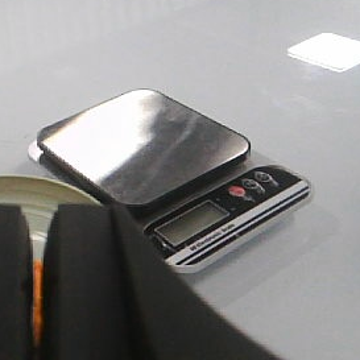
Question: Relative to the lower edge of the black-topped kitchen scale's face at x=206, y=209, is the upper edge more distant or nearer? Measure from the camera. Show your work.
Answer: Normal (right, down, forward): (0.09, -0.75, -0.65)
Result: More distant.

